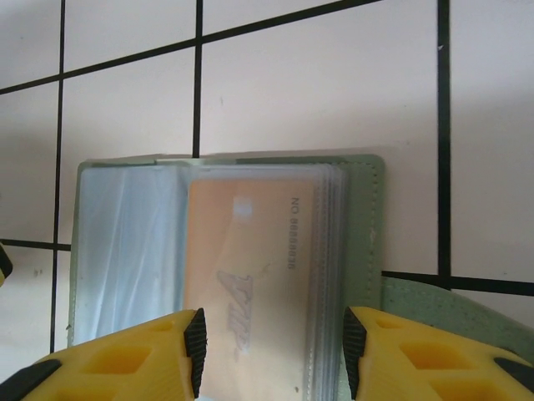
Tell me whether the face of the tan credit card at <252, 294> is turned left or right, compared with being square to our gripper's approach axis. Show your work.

Normal (right, down, forward): (-0.42, -0.01, -0.91)
Fingers: (0.00, -0.44, 0.90)
Result: left

